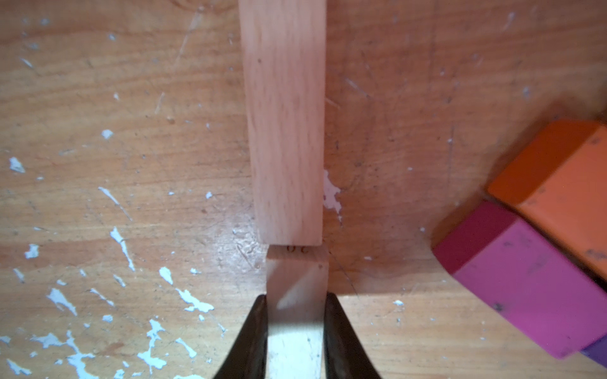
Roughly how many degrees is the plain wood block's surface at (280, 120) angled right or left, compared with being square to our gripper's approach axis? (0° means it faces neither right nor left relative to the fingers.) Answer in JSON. {"direction": "left", "degrees": 5}
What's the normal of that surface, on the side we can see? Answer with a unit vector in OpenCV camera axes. [-0.07, 0.32, -0.94]
